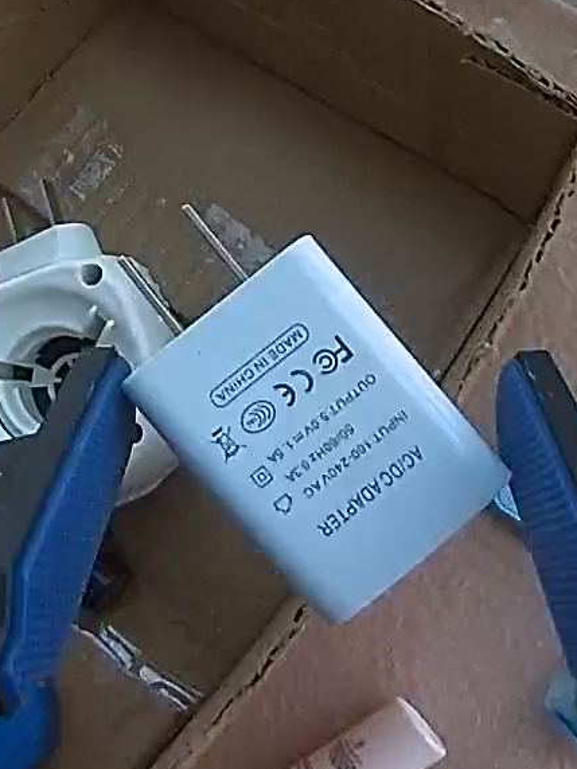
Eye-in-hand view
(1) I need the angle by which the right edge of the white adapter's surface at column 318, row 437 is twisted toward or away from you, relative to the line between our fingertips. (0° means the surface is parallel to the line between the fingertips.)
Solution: away by 1 deg
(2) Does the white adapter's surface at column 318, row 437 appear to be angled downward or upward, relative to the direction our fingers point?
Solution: up
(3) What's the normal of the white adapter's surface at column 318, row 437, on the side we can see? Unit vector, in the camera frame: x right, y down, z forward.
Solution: (-0.01, -0.01, -1.00)
